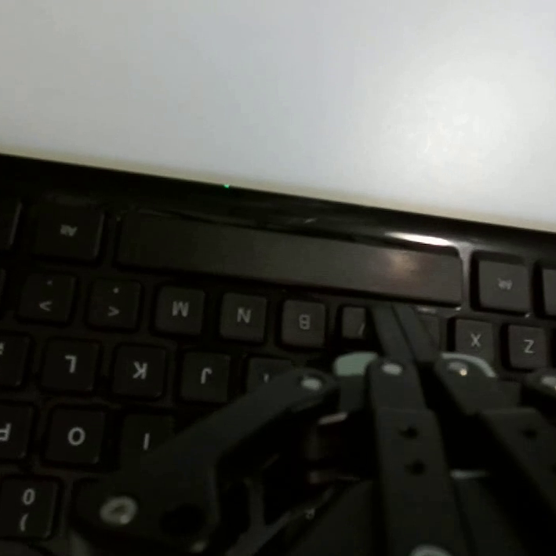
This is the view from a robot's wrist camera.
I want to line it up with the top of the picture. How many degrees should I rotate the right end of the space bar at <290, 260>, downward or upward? turn it up by 7°
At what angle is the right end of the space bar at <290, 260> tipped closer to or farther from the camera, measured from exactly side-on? farther by 11°
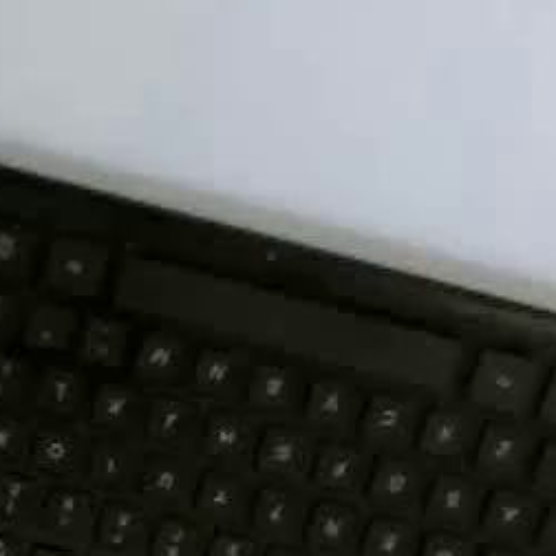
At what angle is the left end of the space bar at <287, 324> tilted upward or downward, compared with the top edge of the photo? up by 15°
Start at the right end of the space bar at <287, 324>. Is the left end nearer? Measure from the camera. yes
